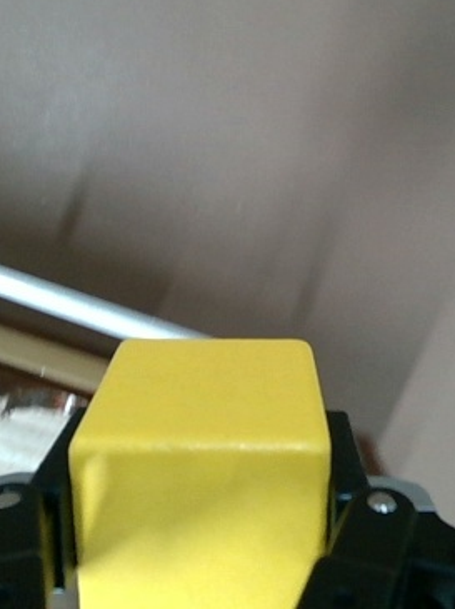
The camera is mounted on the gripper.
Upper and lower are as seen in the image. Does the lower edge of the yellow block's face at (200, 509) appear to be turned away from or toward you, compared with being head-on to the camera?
Away from me
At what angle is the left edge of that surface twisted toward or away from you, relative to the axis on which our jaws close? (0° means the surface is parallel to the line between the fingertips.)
3° toward me
